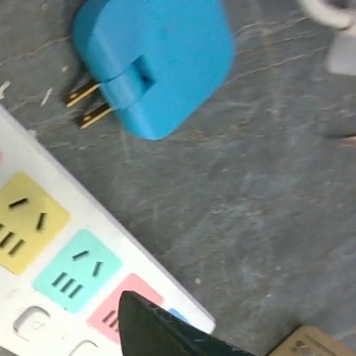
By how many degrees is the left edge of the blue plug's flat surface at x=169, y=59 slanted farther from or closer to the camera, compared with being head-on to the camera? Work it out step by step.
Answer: Normal (right, down, forward): x=0.65, y=0.34, z=-0.68
Result: Closer by 40°.
